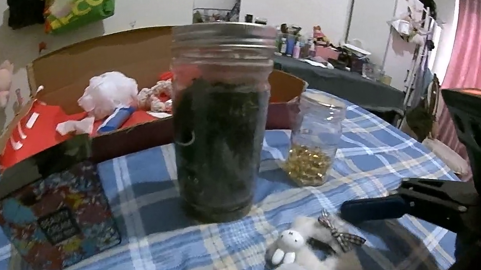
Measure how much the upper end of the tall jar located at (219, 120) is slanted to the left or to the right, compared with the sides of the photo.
Right by 1 degree
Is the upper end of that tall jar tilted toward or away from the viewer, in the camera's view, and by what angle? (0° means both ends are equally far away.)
Toward by 24 degrees
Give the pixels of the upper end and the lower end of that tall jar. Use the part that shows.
(222, 21) and (218, 221)
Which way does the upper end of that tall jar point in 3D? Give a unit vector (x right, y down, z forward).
x=0.06, y=-0.92, z=-0.39
